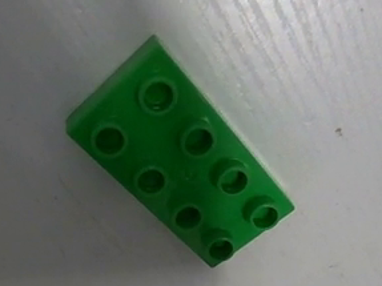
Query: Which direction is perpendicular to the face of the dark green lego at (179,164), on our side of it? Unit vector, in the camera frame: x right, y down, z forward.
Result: x=0.20, y=0.42, z=-0.88
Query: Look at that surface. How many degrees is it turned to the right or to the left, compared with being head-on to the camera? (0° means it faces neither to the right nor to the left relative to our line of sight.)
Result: 12 deg to the right.
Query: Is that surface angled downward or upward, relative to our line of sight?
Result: Downward.
